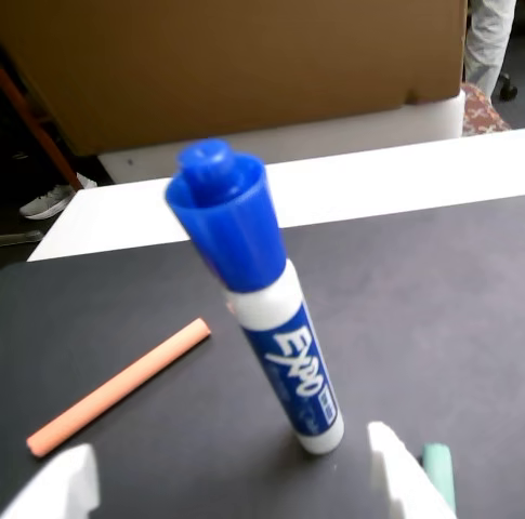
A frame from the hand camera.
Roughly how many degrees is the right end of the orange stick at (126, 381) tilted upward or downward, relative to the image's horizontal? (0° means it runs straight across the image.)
upward by 36 deg
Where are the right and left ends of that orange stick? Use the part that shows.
(205, 323) and (31, 451)
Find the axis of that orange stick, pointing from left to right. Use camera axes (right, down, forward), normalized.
x=0.79, y=-0.56, z=0.25
